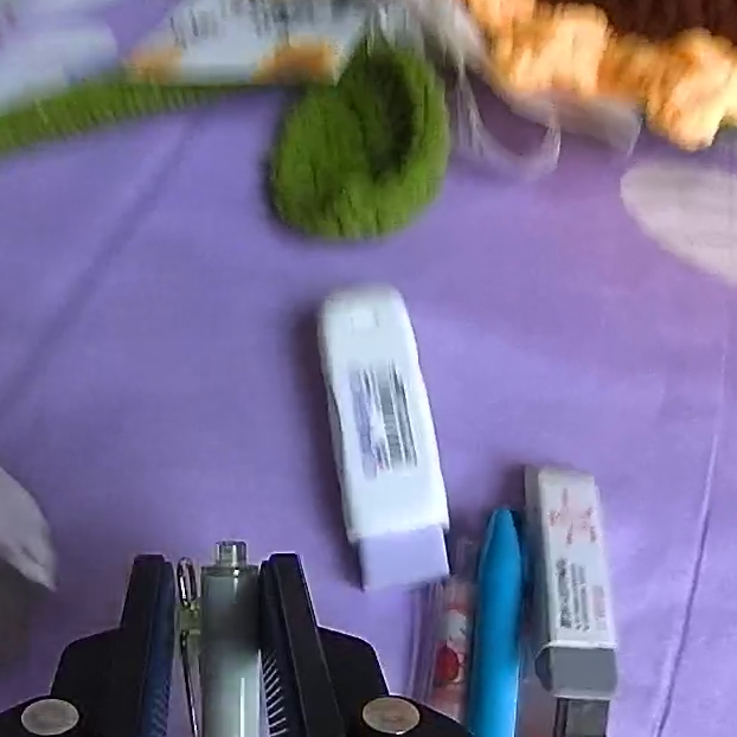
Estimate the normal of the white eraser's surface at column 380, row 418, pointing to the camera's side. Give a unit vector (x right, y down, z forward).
x=0.00, y=-0.54, z=-0.84

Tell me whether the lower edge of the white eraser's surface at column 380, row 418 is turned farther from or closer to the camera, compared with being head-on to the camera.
closer

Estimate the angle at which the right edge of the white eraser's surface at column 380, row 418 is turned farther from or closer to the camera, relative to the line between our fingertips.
10° closer

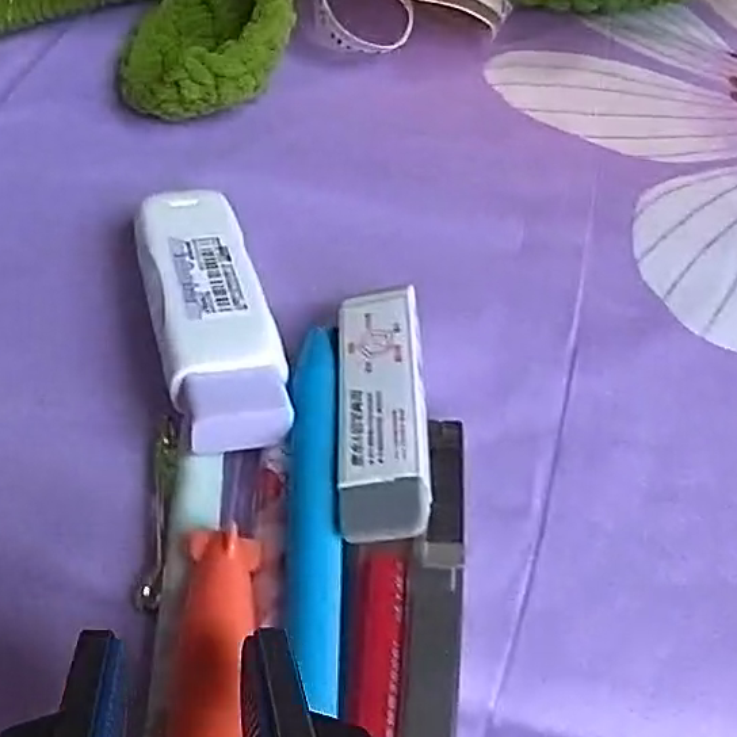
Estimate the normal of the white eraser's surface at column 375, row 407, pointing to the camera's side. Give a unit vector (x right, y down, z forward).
x=-0.17, y=-0.62, z=-0.76

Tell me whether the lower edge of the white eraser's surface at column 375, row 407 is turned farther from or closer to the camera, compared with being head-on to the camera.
closer

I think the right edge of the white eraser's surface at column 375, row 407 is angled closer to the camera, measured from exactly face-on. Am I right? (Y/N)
Y

